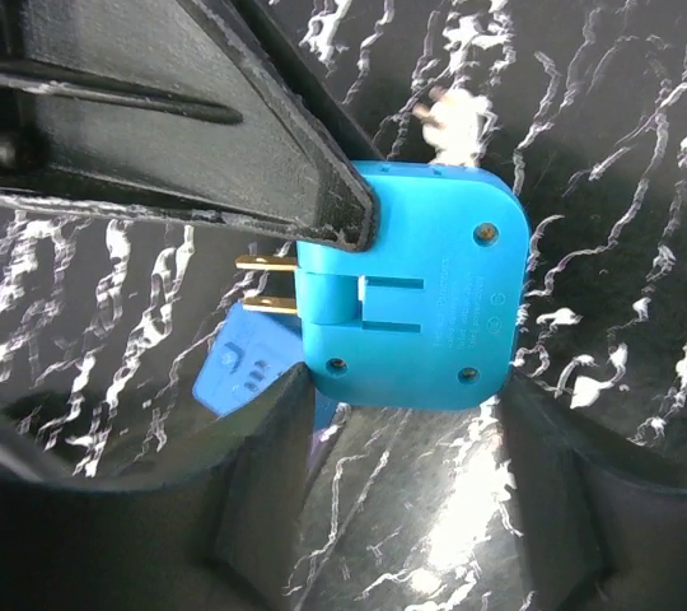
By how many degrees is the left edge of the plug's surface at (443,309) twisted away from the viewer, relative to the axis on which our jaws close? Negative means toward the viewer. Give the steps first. Normal (right, down, forward): x=-0.19, y=0.45, z=-0.87
Line between the fingertips: x=0.99, y=-0.01, z=-0.14
Result: 4
